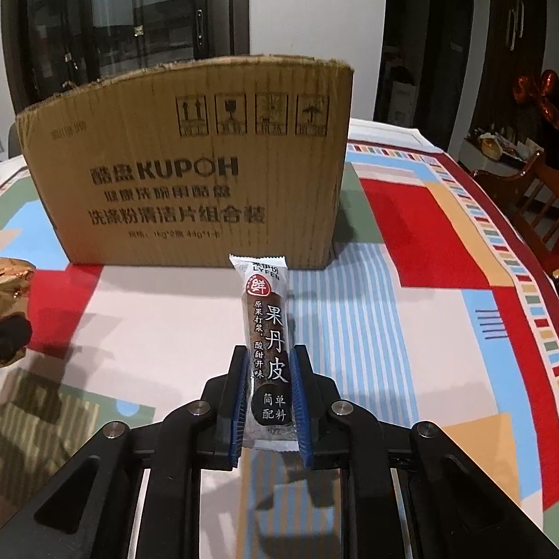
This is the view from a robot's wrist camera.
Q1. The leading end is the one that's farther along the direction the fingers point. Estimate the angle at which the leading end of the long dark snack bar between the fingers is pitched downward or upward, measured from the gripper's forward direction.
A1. 34° up

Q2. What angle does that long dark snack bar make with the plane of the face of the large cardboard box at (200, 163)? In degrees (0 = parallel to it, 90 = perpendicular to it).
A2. 84°

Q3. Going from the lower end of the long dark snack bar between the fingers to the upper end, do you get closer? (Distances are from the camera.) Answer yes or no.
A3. No

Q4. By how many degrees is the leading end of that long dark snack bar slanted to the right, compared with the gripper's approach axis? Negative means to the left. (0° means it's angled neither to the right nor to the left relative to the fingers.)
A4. -4

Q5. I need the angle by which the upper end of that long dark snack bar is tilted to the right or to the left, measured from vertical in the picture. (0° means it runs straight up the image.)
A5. 3° left

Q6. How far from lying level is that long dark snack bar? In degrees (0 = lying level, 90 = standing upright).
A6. 2°

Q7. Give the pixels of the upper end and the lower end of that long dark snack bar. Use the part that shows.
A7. (262, 253) and (274, 452)

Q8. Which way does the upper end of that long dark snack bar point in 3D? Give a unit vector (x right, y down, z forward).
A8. [-0.08, -0.76, 0.64]

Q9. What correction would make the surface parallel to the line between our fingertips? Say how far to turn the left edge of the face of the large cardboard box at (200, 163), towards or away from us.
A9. Turn it 2° towards us

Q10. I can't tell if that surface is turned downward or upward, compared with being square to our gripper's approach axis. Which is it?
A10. Down

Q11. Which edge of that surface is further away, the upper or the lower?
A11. Lower

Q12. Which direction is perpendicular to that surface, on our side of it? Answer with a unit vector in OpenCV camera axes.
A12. [-0.02, 0.74, -0.67]

